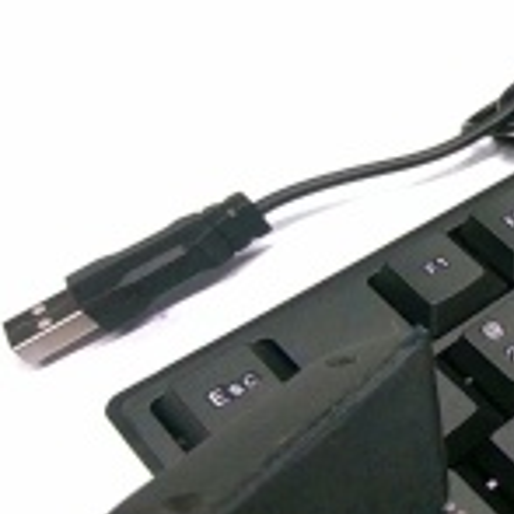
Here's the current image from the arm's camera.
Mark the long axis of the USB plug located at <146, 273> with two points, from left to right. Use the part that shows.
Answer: <15, 350> and <257, 208>
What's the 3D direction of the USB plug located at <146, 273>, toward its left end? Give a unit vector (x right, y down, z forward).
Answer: [-0.80, 0.60, -0.07]
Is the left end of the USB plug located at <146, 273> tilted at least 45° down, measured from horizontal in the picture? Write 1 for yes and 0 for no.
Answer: 0
